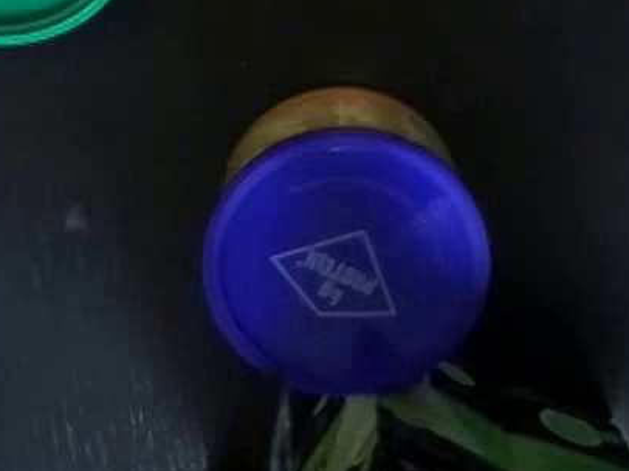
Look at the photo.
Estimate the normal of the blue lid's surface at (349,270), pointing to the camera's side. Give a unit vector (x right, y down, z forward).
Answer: [-0.02, 0.34, -0.94]
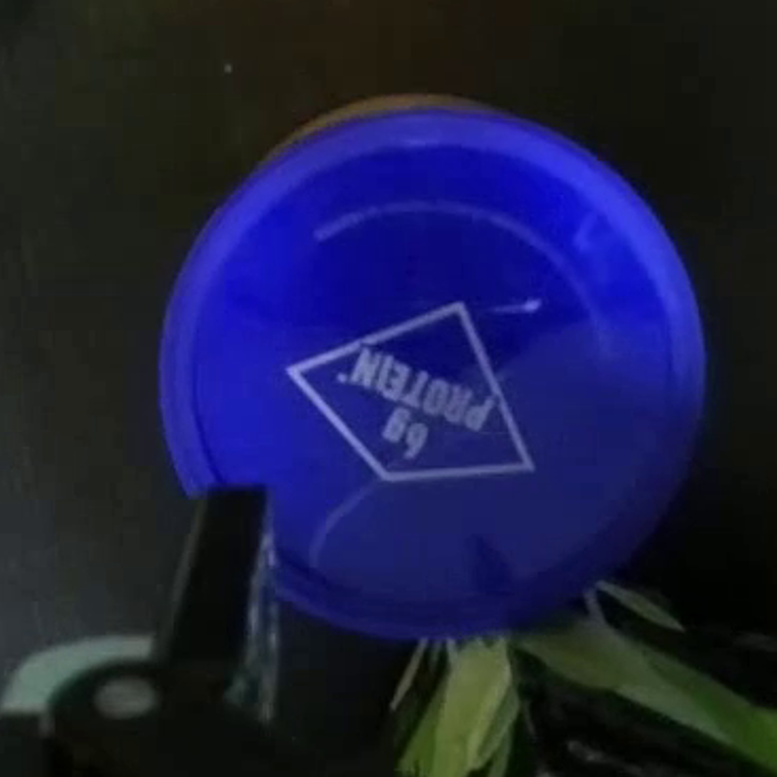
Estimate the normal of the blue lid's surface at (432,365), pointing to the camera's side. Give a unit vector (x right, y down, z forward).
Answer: [0.01, 0.23, -0.97]
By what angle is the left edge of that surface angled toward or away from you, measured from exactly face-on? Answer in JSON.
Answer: {"direction": "toward", "degrees": 2}
